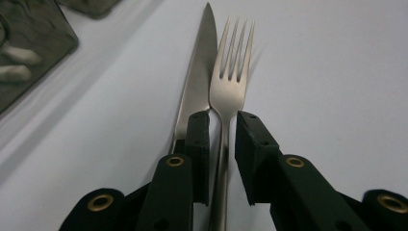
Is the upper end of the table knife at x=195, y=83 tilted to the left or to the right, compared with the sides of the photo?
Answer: to the right
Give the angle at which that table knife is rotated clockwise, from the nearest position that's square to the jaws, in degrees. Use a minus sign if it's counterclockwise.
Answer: 15
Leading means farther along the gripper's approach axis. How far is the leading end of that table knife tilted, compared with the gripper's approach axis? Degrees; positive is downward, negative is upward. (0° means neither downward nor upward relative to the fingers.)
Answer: -45
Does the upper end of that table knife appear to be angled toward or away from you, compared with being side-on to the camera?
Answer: away from me
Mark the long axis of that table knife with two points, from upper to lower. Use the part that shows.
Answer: x=215, y=6 and x=176, y=154
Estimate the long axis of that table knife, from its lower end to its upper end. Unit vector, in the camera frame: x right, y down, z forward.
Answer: x=0.19, y=-0.87, z=0.46
